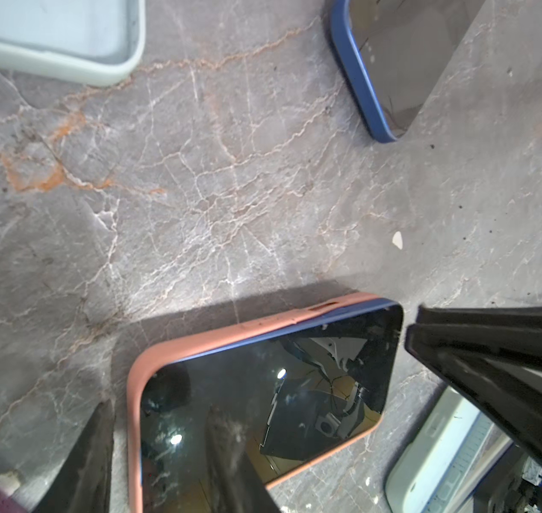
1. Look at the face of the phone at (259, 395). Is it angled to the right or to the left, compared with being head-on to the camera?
right
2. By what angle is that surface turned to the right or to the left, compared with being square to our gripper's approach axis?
24 degrees right
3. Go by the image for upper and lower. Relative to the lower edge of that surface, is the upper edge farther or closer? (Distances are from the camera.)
closer
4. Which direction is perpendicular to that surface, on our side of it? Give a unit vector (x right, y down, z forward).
[0.70, 0.19, -0.69]
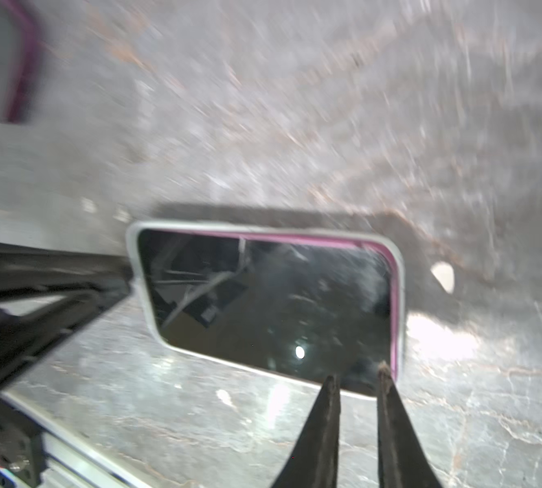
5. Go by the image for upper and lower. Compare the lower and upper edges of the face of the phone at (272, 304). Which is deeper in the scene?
lower
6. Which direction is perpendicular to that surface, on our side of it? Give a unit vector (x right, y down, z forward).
[-0.54, 0.29, -0.79]
